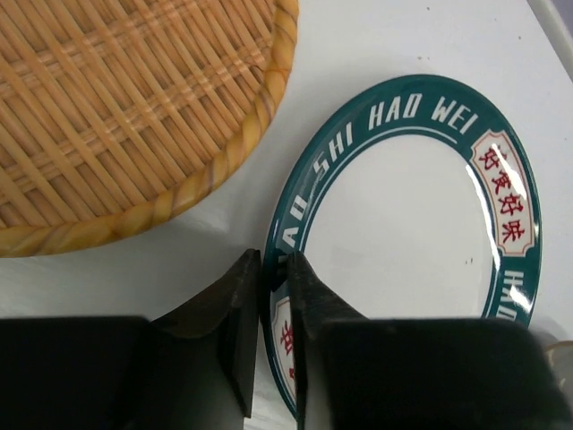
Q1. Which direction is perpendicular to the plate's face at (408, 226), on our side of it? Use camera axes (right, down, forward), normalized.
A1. x=0.43, y=0.08, z=-0.90

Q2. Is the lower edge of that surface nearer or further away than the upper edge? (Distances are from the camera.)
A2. further away

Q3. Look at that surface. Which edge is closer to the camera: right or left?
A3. left

